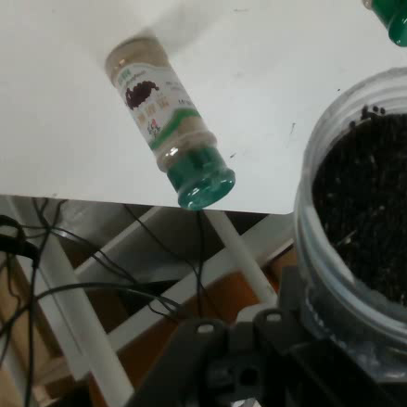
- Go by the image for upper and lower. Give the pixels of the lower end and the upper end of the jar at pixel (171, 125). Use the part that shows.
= (213, 202) and (125, 42)
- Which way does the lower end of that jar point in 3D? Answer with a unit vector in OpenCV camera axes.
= [0.44, 0.84, -0.32]
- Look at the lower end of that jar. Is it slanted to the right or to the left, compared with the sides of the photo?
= to the right
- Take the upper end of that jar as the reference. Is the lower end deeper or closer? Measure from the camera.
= closer
